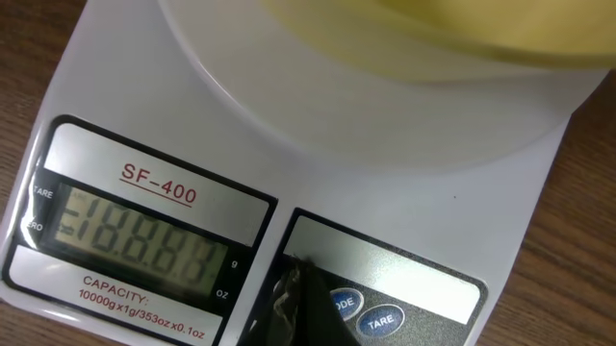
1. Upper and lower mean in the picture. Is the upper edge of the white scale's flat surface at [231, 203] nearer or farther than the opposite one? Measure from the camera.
Nearer.
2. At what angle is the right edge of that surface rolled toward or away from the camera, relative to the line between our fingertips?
Away by 2 degrees.
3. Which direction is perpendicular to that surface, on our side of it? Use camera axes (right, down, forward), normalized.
x=0.04, y=0.10, z=-0.99
